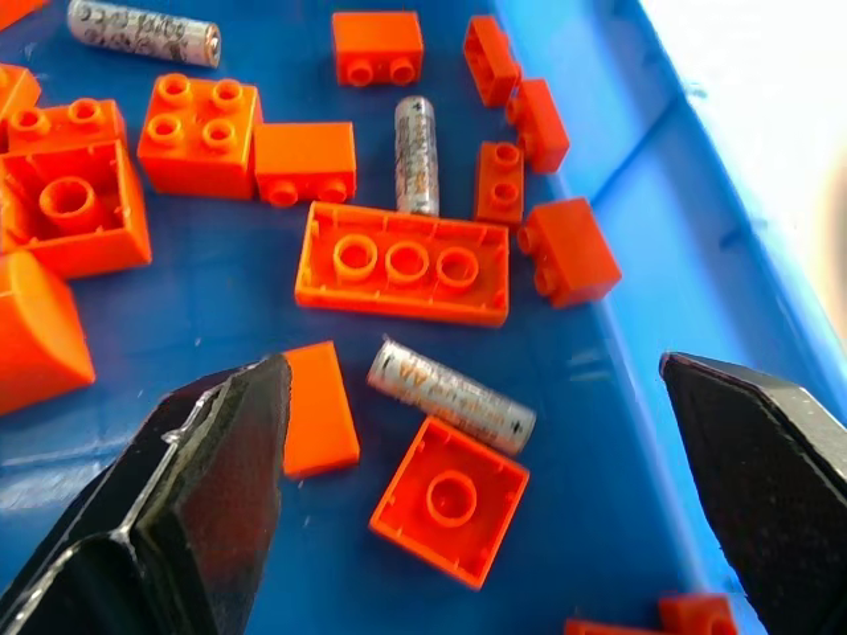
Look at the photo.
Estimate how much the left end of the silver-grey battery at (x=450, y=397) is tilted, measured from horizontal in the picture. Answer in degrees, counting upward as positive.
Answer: 28
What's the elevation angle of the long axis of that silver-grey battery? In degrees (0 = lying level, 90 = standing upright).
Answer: 1 deg.
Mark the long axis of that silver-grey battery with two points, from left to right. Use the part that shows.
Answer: (x=375, y=357) and (x=528, y=438)
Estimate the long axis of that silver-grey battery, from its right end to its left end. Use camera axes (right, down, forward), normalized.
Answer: (-0.89, -0.45, 0.08)
